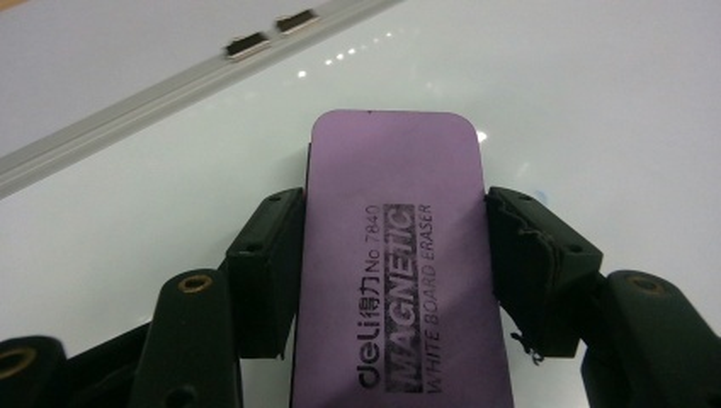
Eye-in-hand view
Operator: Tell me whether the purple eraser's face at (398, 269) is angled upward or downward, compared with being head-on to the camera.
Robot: upward
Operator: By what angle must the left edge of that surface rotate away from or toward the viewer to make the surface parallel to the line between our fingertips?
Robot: turn it 2 degrees away from the viewer
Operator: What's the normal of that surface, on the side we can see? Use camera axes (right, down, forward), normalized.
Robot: [0.03, -0.42, -0.91]
